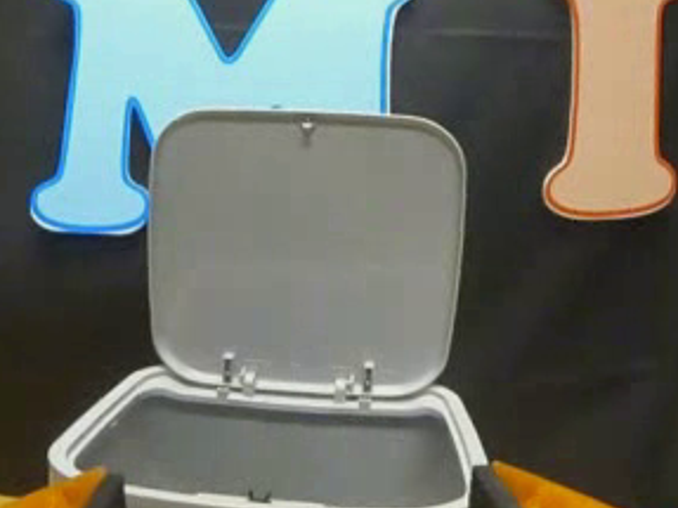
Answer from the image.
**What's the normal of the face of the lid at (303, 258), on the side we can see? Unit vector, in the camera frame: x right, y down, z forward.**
[-0.02, 0.22, -0.98]

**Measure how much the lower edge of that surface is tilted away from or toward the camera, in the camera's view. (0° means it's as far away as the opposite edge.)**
Away by 13°.

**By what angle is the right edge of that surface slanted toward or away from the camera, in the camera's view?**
Toward by 4°.

